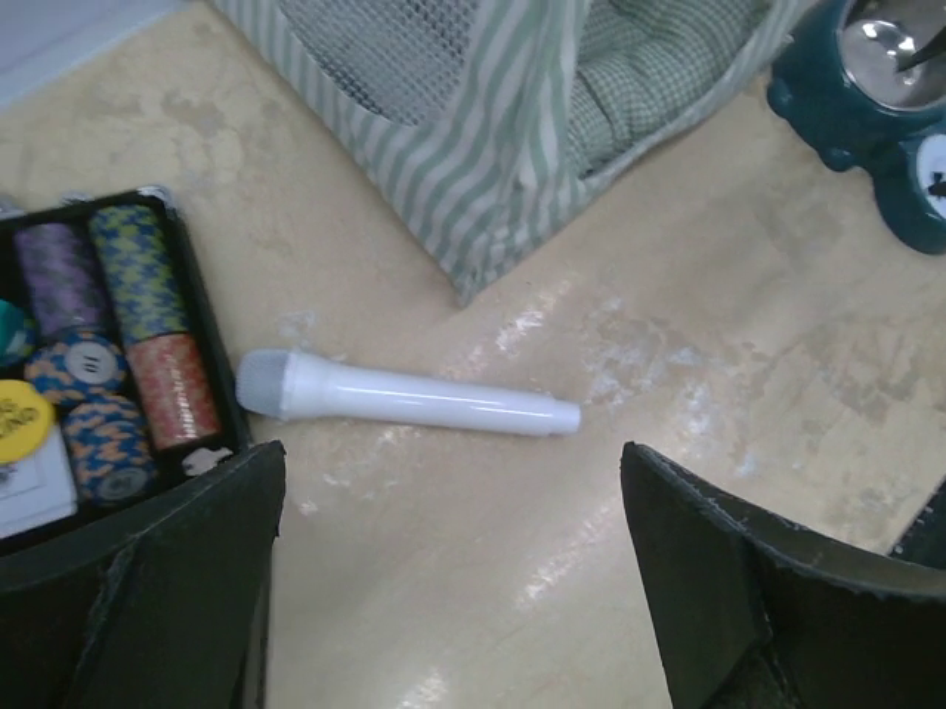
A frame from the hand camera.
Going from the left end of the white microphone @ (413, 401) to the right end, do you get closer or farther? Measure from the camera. farther
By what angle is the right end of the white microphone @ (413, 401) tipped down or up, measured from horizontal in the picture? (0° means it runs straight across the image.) 8 degrees down
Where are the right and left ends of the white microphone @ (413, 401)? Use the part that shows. (580, 423) and (237, 376)
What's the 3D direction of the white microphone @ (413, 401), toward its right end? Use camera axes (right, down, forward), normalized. [0.96, 0.16, 0.24]
